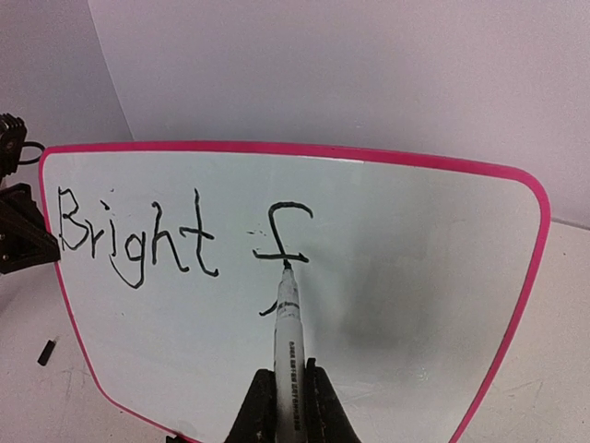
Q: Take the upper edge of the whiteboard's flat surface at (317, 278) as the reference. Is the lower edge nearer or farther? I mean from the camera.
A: farther
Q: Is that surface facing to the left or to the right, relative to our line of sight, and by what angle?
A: left by 12 deg
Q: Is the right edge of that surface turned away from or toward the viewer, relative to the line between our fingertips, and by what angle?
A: toward by 16 deg
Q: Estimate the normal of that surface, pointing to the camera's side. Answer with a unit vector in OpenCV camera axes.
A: x=-0.25, y=0.28, z=-0.93
